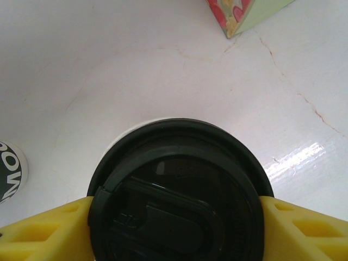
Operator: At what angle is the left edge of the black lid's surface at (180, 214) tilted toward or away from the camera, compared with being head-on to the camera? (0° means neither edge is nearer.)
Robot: away from the camera by 1 degree
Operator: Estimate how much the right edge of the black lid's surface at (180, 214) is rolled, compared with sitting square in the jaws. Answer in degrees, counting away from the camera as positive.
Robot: -1
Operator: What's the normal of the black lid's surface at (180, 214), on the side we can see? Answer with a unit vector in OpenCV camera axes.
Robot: (-0.04, 0.05, -1.00)
